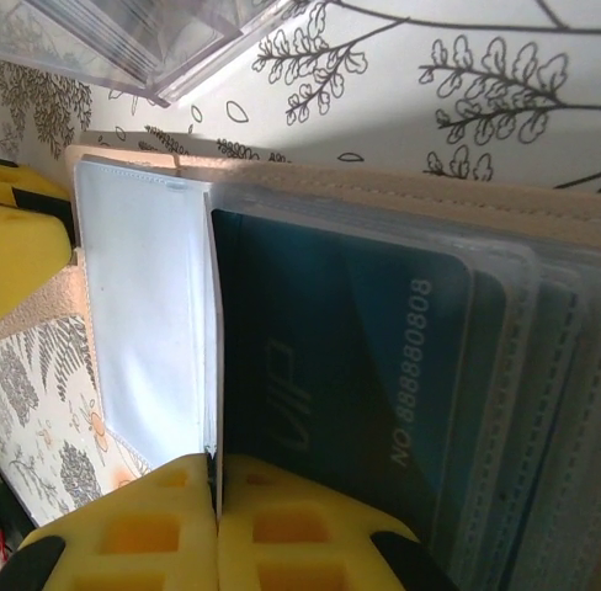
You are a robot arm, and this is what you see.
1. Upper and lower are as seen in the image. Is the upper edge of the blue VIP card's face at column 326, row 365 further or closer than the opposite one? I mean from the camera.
Closer.
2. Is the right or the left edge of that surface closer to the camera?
Right.
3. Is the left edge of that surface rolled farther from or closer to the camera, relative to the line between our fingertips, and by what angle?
Farther by 52°.
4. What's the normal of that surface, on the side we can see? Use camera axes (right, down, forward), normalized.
x=-0.66, y=0.19, z=-0.73
